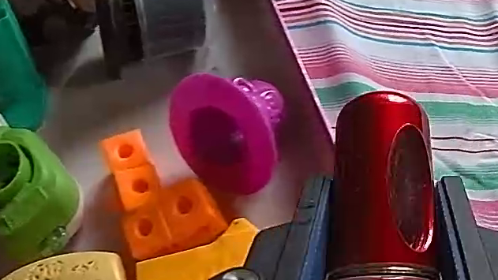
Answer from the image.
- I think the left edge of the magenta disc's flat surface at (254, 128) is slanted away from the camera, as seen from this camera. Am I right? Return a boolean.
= true
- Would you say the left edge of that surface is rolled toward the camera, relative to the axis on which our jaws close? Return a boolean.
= false
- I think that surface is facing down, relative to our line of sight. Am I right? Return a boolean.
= true
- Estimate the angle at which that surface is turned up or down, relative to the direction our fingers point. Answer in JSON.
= {"direction": "down", "degrees": 2}
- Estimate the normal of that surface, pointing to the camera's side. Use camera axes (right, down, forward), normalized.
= x=-0.54, y=0.42, z=-0.73
